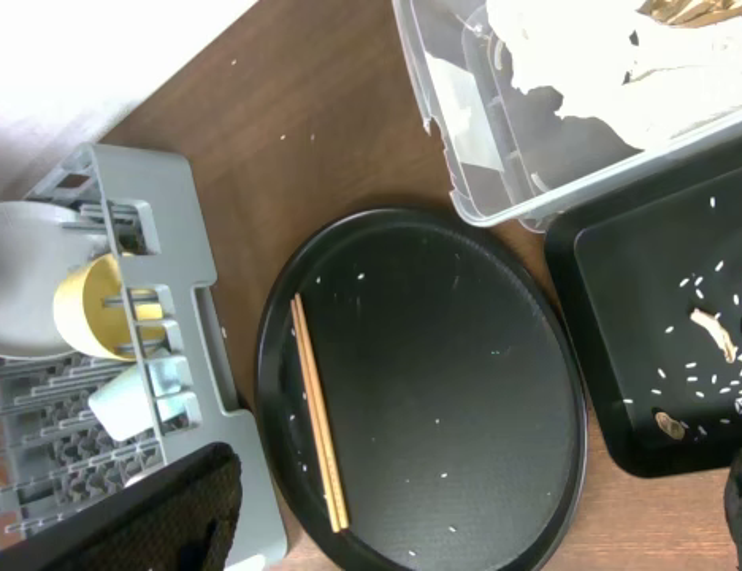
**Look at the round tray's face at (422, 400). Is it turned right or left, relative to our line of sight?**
left

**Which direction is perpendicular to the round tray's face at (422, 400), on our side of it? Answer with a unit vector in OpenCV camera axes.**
(-0.64, 0.05, -0.77)

